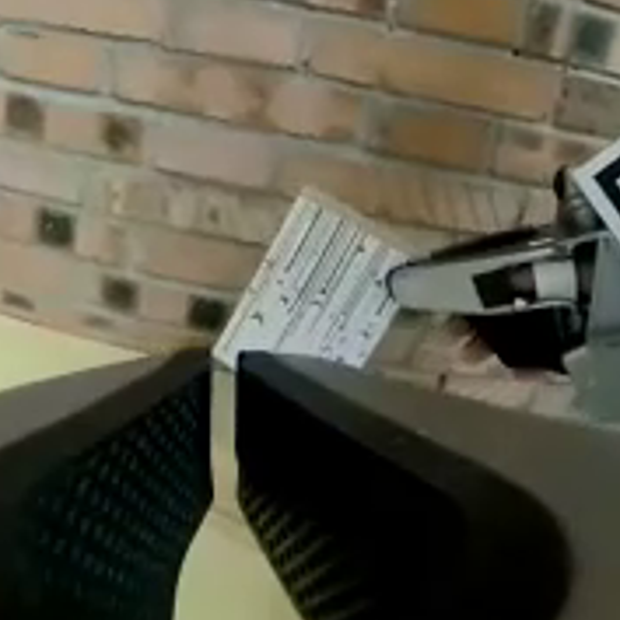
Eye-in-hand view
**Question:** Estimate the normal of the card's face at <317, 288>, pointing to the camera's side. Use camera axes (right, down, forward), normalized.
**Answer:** x=-0.21, y=0.24, z=-0.95

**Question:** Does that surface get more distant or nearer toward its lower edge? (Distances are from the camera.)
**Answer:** more distant

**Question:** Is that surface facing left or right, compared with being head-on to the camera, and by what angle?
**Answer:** 12° left

